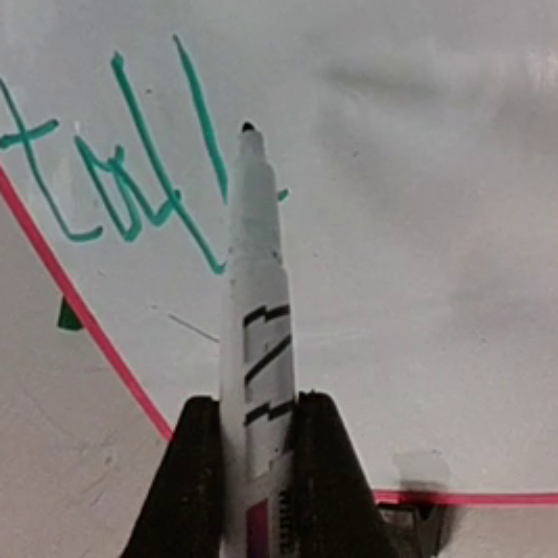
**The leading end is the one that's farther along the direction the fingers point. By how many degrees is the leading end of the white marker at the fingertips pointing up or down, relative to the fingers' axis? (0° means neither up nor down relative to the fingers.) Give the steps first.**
Ends: upper (x=254, y=124); lower (x=263, y=557)
Axis, lower to upper (right, down, forward): [-0.04, -0.79, 0.61]
Fingers: [-0.02, -0.69, 0.72]
Result: 9° up.

